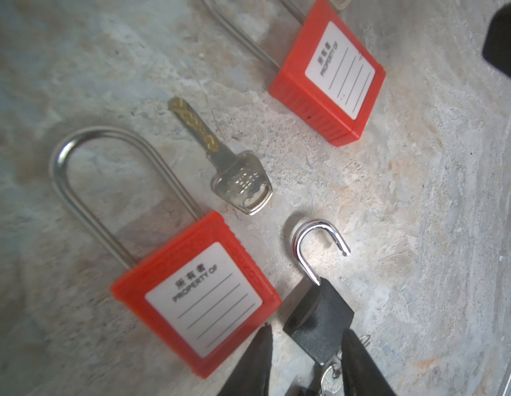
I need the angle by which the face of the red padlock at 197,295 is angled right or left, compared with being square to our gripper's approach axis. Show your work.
Normal (right, down, forward): x=0.24, y=0.02, z=-0.97
Fingers: x=0.19, y=-0.40, z=0.90
Result: Right by 28°.
